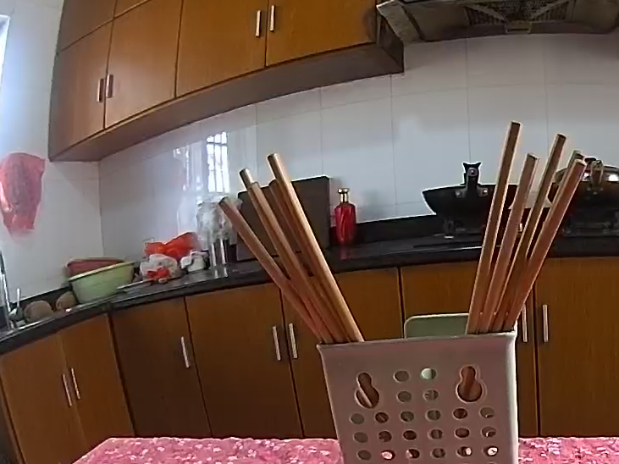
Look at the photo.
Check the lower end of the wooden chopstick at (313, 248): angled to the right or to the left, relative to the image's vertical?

Right.

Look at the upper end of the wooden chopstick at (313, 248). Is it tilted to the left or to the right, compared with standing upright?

Left.

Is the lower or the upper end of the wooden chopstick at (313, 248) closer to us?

Upper.

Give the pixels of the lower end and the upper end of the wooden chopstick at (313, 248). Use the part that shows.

(357, 343) and (272, 153)

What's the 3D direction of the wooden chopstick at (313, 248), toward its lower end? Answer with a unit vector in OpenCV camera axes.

[0.42, 0.89, 0.16]

